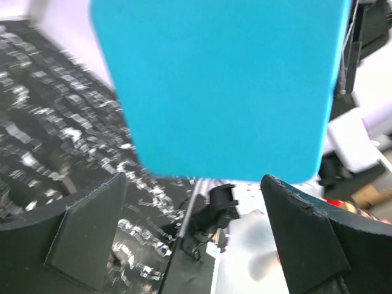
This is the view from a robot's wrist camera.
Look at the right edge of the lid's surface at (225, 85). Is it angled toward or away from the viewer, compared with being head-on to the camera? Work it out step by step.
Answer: Normal (right, down, forward): (-0.26, 0.58, -0.78)
Result: Toward
